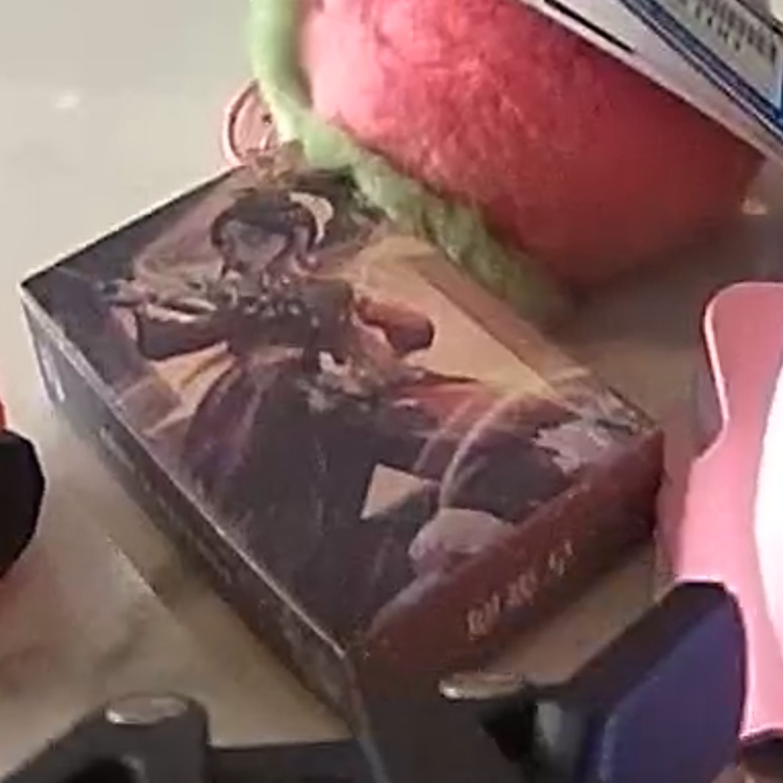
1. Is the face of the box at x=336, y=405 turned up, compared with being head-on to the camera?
Yep.
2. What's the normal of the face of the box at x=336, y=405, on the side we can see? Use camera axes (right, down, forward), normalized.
(-0.07, -0.69, -0.72)
